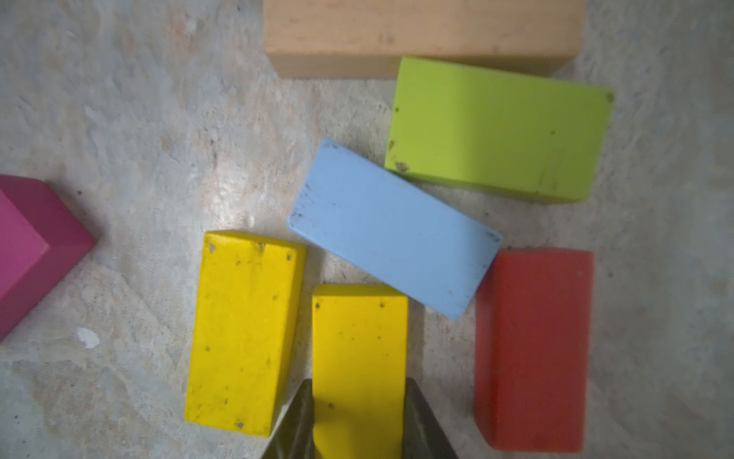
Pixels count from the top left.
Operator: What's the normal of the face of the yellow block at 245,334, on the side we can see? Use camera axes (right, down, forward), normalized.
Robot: (0.00, 0.05, -1.00)
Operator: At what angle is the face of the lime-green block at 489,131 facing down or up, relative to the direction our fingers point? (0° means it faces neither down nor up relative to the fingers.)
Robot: up by 21 degrees
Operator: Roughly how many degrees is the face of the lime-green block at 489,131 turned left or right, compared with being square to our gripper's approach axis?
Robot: left by 1 degree
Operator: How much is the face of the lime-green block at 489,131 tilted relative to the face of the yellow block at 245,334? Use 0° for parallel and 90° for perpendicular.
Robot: 1 degree
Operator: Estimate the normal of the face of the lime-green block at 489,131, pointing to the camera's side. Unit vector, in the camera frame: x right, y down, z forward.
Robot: (0.02, 0.06, -1.00)
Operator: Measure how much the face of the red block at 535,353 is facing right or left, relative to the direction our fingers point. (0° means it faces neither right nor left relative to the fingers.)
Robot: left by 2 degrees
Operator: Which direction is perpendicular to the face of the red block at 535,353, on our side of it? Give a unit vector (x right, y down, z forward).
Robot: (0.01, 0.04, -1.00)
